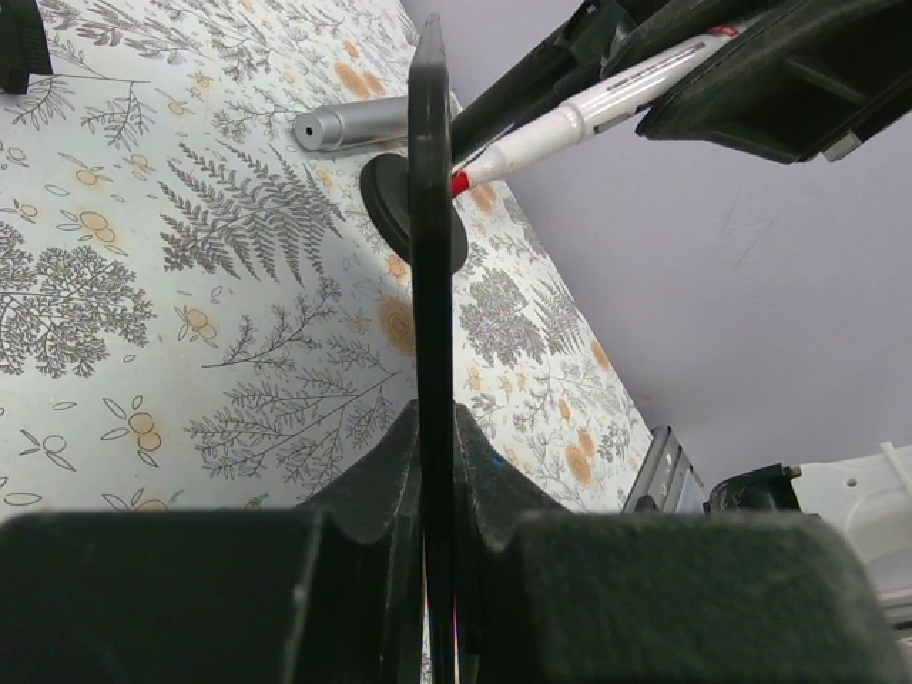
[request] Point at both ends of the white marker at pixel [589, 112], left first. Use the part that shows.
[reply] [451, 189] and [760, 17]
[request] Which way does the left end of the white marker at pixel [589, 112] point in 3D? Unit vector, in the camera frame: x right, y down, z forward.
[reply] x=-0.82, y=0.52, z=-0.24
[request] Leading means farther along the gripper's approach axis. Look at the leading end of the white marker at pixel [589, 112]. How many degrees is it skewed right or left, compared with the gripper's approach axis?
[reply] 56 degrees right
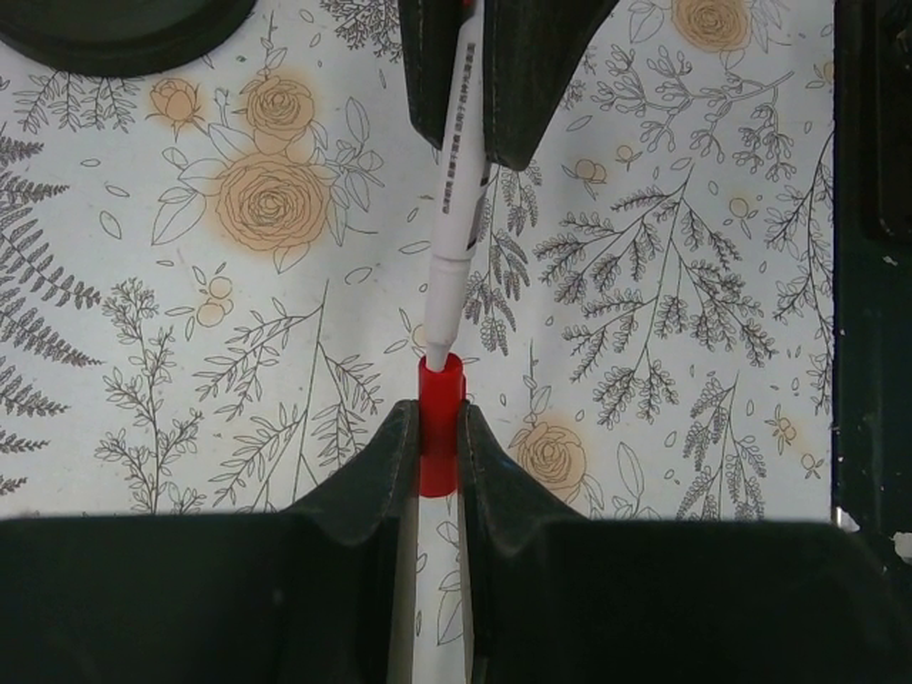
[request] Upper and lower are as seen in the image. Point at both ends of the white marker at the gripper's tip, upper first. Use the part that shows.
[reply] [478, 0] and [438, 371]
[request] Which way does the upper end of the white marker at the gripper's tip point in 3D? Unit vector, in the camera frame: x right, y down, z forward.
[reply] x=0.10, y=-0.85, z=-0.52
